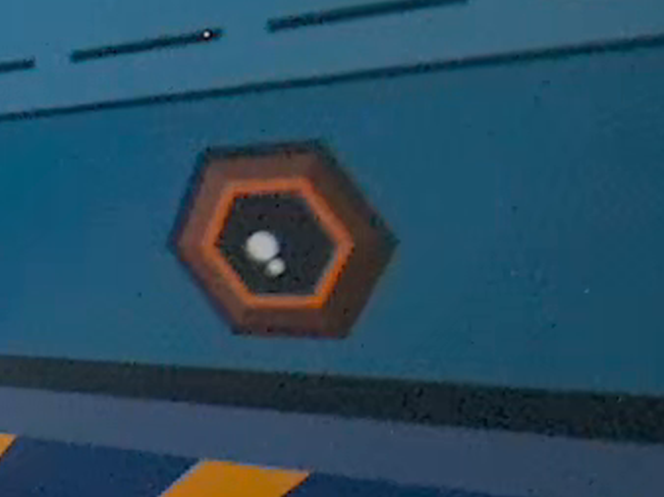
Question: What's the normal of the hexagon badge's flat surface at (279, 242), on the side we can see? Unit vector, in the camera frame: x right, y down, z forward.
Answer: x=-0.59, y=0.51, z=-0.63

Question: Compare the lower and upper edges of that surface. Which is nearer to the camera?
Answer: Upper

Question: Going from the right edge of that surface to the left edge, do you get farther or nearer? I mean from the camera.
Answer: Farther

